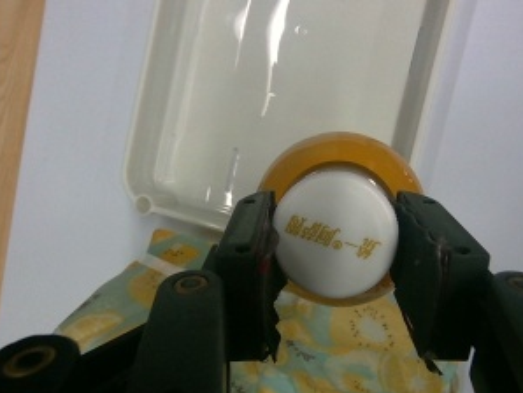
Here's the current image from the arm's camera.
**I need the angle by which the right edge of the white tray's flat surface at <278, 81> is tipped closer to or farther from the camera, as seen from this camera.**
Closer by 13 degrees

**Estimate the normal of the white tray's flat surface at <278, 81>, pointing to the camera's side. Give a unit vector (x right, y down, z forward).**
x=-0.26, y=0.03, z=-0.96

